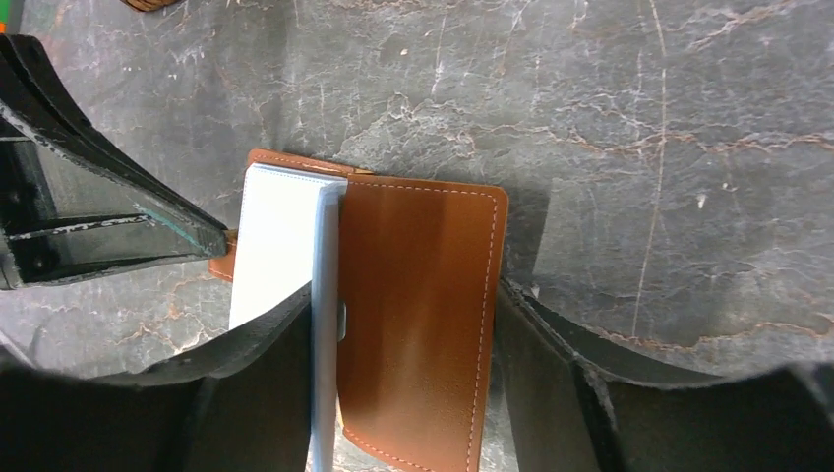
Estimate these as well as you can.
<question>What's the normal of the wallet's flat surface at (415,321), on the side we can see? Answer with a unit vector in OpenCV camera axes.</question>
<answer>x=-0.35, y=0.05, z=-0.94</answer>
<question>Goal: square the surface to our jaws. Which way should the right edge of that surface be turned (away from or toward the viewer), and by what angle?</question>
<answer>Turn it 21 degrees away from the viewer</answer>
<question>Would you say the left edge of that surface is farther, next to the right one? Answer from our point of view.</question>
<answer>Yes</answer>
